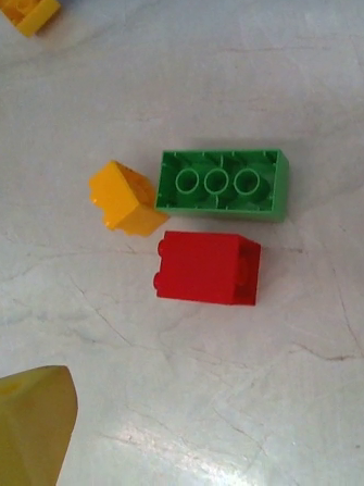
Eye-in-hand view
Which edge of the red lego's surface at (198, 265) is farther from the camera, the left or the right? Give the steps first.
Normal (right, down, forward): [-0.49, -0.14, -0.86]
Result: The left edge.
